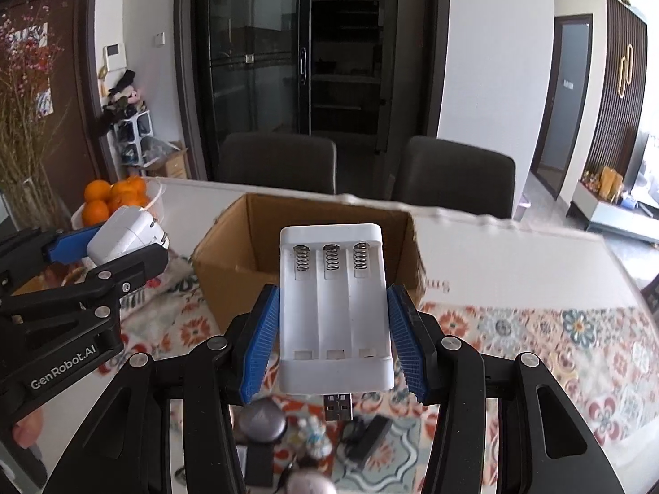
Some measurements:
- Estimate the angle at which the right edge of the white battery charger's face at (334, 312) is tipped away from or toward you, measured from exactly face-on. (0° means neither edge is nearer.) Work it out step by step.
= Normal (right, down, forward): (-0.02, -0.45, -0.89)
Result: 0°
